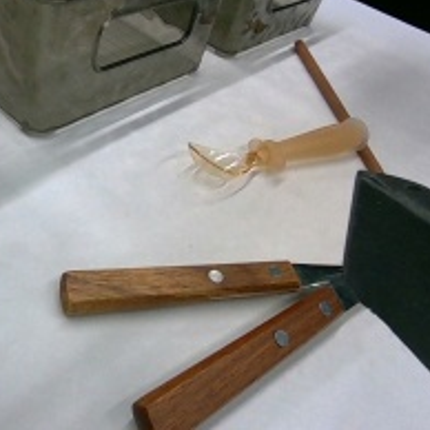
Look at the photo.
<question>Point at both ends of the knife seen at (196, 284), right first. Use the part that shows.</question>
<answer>(341, 272) and (60, 294)</answer>
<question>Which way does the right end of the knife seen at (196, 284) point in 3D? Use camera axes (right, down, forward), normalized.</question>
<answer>(0.91, -0.04, 0.42)</answer>
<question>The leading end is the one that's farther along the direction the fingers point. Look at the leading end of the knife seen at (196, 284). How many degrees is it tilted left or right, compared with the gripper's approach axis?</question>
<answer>Right by 75 degrees.</answer>
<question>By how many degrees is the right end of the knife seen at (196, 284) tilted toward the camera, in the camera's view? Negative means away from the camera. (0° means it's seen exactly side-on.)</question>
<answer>-24</answer>
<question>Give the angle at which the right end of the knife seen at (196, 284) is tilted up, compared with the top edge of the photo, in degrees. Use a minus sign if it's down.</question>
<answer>4</answer>
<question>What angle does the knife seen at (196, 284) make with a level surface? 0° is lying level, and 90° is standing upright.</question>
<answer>2 degrees.</answer>
